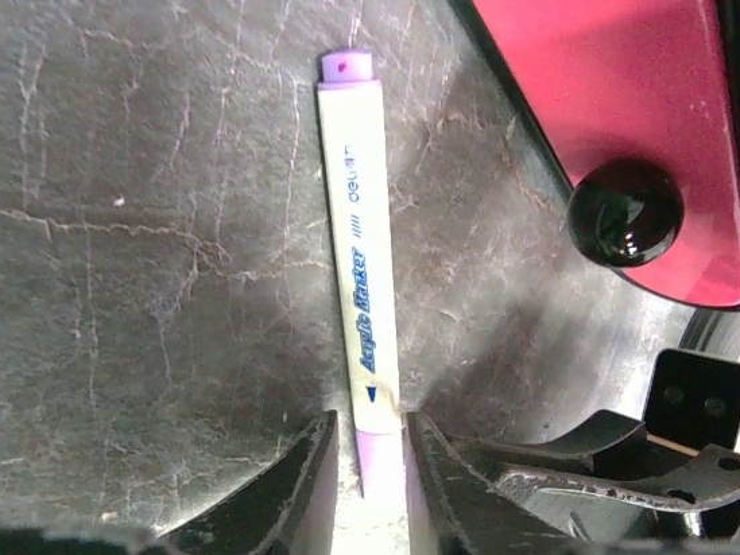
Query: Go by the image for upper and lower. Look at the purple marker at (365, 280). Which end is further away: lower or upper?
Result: the lower end
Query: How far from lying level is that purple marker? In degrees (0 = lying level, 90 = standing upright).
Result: 0°
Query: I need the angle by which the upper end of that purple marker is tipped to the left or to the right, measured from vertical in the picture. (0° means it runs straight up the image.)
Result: 4° to the left
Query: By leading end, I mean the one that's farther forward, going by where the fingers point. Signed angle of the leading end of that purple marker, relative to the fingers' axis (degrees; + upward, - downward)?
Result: 69
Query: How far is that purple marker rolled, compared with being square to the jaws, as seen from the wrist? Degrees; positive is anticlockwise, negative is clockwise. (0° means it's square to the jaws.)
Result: 4
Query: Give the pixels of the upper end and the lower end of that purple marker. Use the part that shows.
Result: (348, 50) and (382, 498)
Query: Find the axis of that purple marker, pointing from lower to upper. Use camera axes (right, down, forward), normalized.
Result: x=-0.07, y=-0.91, z=-0.42
